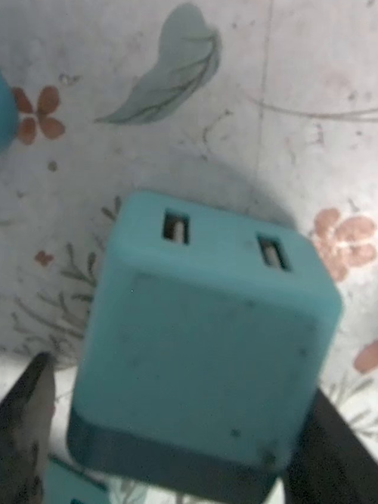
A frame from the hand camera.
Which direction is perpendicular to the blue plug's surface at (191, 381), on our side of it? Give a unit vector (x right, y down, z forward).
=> x=0.02, y=0.45, z=-0.89
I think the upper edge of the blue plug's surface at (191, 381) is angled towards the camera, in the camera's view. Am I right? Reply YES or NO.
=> YES
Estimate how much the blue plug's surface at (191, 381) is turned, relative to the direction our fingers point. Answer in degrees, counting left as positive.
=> 3
